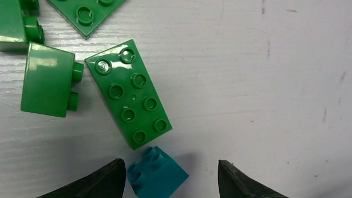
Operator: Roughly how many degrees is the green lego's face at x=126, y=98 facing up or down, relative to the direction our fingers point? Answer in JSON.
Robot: {"direction": "up", "degrees": 36}
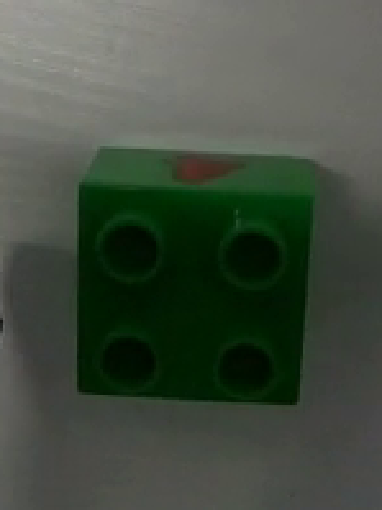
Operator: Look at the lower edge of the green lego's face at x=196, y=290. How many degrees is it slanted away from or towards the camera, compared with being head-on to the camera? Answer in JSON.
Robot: {"direction": "away", "degrees": 22}
